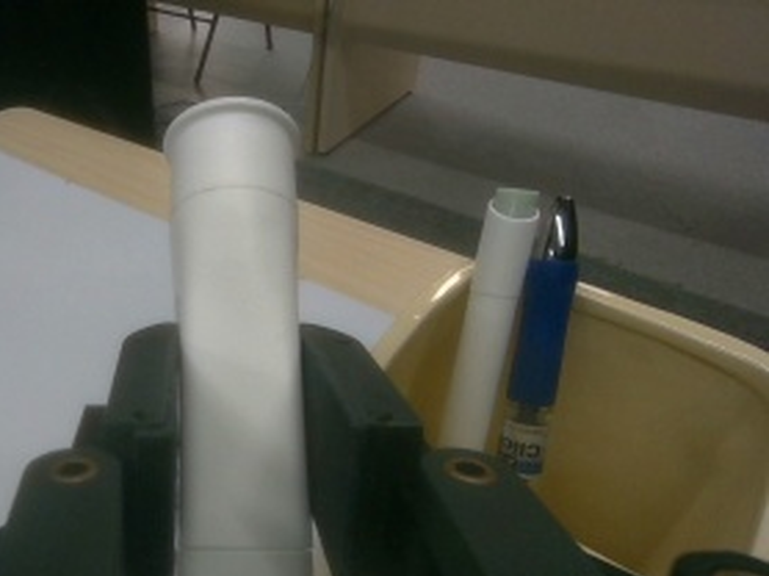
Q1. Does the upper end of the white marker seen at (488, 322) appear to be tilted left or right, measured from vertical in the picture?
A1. Right

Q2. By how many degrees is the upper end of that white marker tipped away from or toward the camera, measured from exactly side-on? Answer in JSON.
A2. {"direction": "toward", "degrees": 8}

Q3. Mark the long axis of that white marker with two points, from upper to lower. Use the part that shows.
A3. (517, 190) and (460, 449)

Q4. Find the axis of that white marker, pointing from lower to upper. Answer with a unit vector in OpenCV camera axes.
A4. [0.16, -0.98, -0.10]

